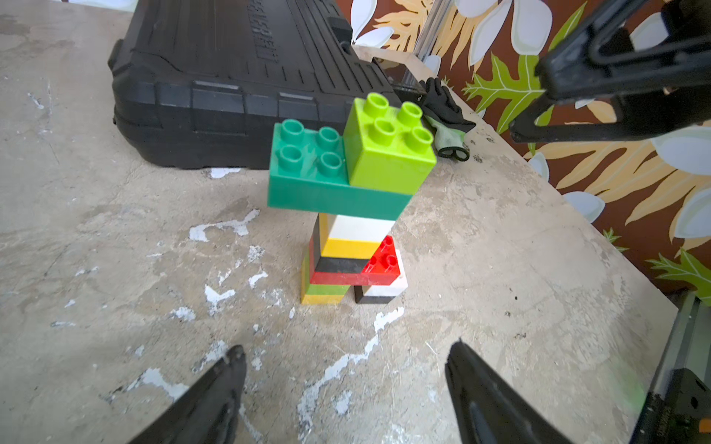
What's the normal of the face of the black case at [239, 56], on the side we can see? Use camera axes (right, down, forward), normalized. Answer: x=0.31, y=-0.59, z=-0.75
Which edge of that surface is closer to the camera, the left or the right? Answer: left
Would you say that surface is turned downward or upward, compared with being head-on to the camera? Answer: up
